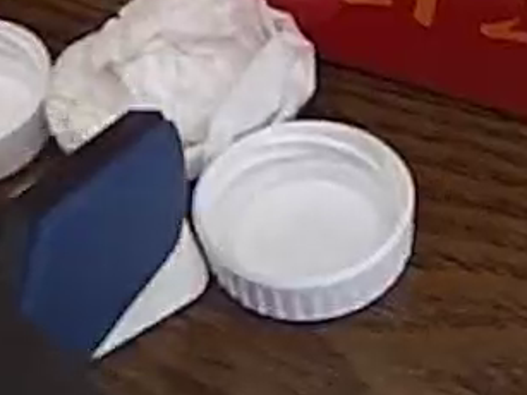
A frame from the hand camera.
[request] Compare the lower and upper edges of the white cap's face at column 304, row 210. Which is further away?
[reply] The upper edge
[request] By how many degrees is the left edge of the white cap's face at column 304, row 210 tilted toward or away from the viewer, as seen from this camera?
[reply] 9 deg away from the viewer
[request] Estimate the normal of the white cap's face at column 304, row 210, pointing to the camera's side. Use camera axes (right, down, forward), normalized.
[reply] (-0.16, -0.54, -0.83)
